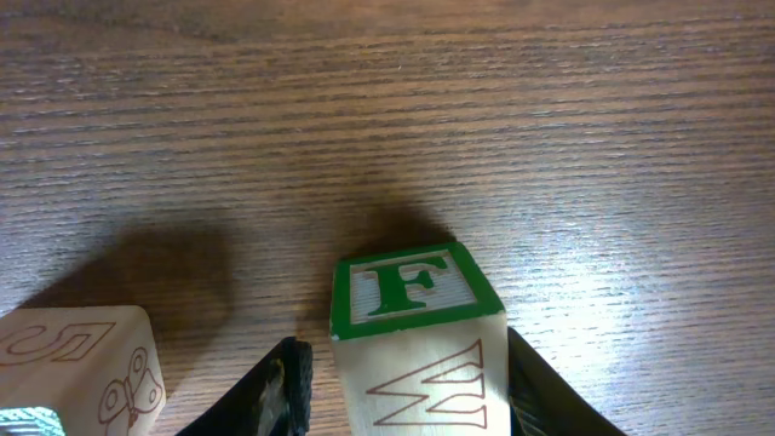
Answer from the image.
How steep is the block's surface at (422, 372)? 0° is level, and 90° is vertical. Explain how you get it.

Normal (right, down, forward): (0.07, 0.32, -0.95)
Up: (0.08, 0.33, -0.94)
Result: 1°.

